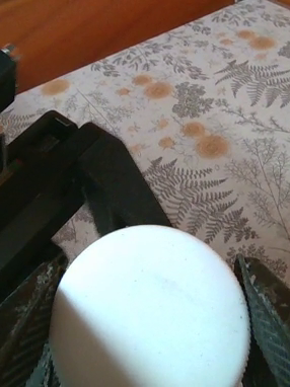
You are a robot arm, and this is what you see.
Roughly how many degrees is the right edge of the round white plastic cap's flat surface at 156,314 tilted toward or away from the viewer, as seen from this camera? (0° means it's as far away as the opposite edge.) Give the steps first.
Normal (right, down, forward): [0.01, -0.22, -0.97]
Result: 2 deg away from the viewer
